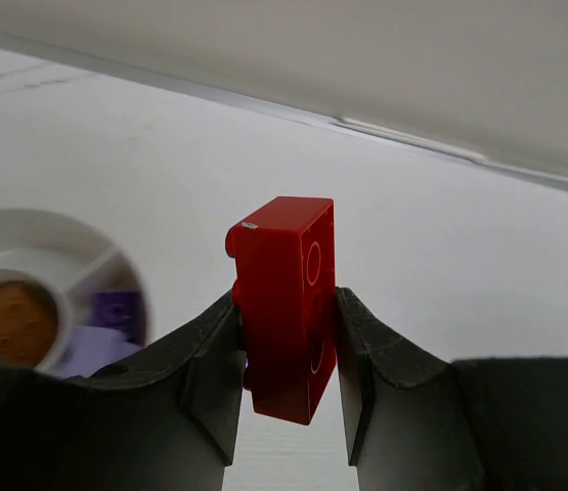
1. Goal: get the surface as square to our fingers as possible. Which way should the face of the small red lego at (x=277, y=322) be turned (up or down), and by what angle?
turn it 28° down
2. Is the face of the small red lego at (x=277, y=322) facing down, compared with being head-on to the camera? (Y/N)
Y
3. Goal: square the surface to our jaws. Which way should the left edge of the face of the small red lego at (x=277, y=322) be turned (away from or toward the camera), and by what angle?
turn it 15° toward the camera
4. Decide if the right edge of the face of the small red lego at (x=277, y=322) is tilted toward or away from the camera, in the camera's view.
toward
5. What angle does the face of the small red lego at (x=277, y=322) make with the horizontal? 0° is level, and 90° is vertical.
54°
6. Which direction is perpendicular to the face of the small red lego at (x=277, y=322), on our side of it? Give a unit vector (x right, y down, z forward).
(-0.31, 0.37, -0.88)
